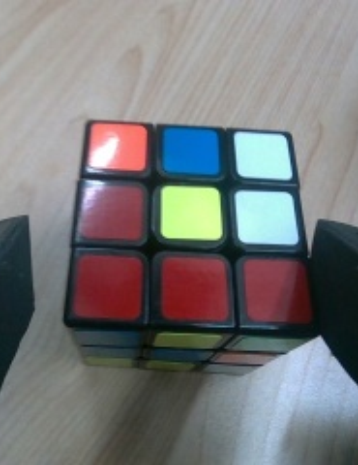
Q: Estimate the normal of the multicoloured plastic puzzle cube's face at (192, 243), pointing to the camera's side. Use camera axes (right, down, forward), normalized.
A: (0.12, -0.42, -0.90)
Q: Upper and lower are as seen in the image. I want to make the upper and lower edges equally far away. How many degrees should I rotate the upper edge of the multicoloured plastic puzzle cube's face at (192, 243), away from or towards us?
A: turn it 24° towards us
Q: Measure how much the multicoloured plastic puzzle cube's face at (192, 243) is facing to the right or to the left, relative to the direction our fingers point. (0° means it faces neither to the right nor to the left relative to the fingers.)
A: 1° right
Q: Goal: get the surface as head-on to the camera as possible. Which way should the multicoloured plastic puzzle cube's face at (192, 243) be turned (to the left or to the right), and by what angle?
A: turn it 9° left
